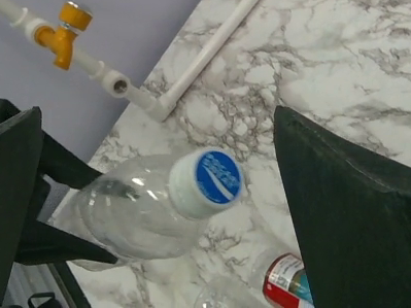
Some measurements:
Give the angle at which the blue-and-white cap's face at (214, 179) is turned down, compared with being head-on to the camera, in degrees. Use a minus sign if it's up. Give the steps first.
Normal (right, down, forward): [0.45, -0.20, -0.87]
Result: -10
